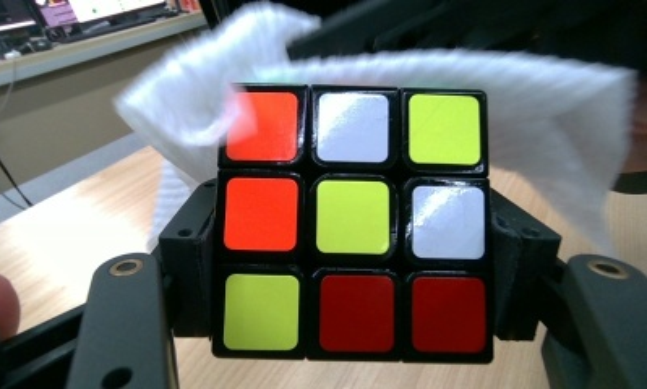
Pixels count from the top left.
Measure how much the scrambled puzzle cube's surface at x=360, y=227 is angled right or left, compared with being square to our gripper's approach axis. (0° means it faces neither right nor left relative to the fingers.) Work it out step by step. Normal (right, down, forward): [0.02, -0.08, -1.00]
Fingers: [-0.06, -0.30, 0.95]
Result: Left by 3°.
